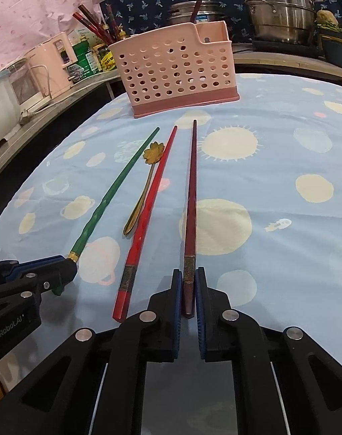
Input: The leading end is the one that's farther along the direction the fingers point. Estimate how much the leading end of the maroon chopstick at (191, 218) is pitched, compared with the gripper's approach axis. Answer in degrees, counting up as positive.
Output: 37
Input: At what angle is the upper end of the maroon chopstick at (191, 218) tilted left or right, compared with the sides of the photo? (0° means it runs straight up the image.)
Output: right by 2°
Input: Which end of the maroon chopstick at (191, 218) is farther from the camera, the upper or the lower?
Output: upper
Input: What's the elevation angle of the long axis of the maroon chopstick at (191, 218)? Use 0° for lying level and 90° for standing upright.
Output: 1°
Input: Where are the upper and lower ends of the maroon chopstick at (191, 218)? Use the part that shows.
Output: (194, 119) and (187, 318)
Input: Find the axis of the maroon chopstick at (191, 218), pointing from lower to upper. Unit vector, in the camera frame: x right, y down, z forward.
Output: [0.09, -0.77, 0.63]
